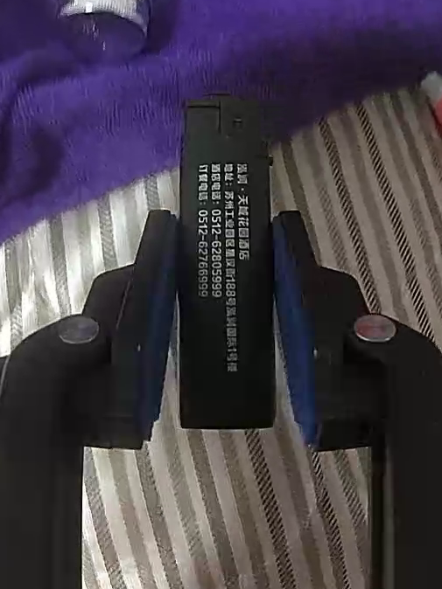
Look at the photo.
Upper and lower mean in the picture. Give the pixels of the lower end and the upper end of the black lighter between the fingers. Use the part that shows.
(223, 429) and (228, 96)
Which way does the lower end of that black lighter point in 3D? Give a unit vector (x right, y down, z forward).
[-0.02, 0.99, -0.11]
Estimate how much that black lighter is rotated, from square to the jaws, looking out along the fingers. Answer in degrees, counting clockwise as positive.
1
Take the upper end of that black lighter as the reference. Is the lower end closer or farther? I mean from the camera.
Closer
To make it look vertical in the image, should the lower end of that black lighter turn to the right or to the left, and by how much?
Turn it right by 1°
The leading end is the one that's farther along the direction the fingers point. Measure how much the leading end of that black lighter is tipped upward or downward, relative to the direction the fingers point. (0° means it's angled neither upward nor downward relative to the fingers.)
Up by 46°
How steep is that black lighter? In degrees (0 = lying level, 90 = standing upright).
3°
